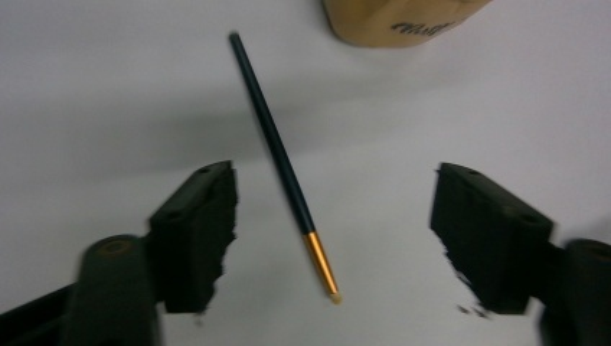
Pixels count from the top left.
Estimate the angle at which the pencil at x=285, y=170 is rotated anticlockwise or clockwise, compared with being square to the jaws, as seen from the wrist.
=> 21° anticlockwise
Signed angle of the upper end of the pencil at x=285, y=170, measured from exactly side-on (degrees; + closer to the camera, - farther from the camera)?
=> 4
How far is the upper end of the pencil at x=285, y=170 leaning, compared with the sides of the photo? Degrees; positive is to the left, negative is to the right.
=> 21
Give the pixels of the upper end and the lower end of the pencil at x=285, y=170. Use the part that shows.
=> x=231, y=33 and x=337, y=304
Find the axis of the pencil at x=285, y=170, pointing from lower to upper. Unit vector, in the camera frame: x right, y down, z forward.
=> (-0.36, -0.93, -0.09)
